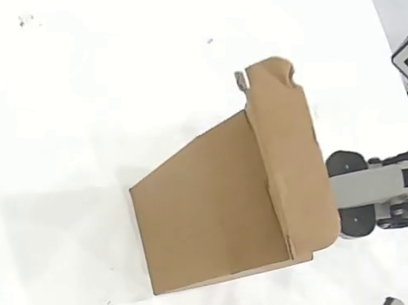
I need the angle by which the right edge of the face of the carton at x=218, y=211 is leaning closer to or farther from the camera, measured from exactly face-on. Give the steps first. Normal (right, down, forward): x=-0.73, y=-0.02, z=-0.69
Result: 45° closer
